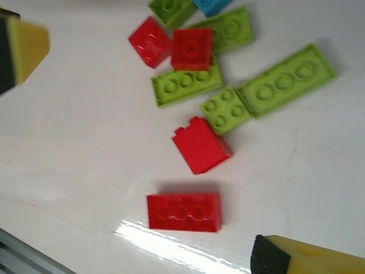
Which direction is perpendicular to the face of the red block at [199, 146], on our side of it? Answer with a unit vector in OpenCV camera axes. (-0.36, -0.04, -0.93)
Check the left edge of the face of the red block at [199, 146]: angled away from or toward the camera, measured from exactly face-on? Away from the camera
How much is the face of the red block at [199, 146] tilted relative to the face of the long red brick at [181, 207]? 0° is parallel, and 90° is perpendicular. 1°
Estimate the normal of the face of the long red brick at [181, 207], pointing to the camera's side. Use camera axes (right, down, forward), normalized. (-0.34, -0.04, -0.94)
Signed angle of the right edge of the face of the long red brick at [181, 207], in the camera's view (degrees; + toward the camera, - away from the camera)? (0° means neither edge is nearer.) 20
